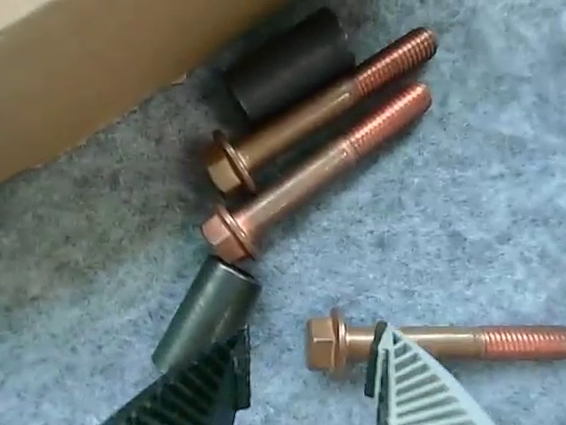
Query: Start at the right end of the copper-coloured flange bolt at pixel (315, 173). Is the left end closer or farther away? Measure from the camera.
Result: closer
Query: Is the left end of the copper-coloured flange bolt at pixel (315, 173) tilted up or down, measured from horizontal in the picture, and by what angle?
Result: 36° down
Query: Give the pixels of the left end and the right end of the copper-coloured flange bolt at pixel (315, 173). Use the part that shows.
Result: (213, 249) and (429, 90)
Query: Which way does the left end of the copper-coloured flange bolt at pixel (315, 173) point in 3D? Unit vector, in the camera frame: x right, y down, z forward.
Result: [-0.80, 0.58, -0.15]
